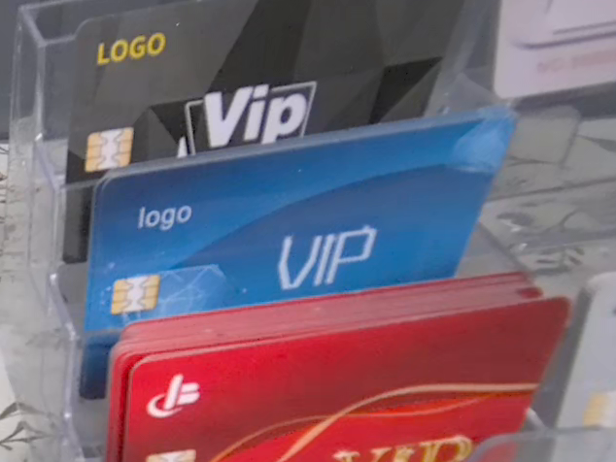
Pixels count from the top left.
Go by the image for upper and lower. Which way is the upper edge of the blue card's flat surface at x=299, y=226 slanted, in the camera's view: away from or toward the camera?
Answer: Toward
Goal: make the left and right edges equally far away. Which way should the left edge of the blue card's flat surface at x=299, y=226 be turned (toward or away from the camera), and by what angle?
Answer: Turn it away from the camera by 30 degrees
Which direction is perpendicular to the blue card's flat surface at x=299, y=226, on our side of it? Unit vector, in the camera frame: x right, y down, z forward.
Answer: x=0.49, y=0.32, z=-0.81
